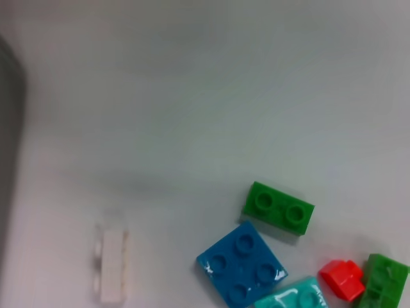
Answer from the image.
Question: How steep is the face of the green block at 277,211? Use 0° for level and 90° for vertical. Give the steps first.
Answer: Normal (right, down, forward): x=-0.07, y=-0.21, z=-0.98
Up: x=-0.01, y=-0.23, z=-0.97
Result: 3°

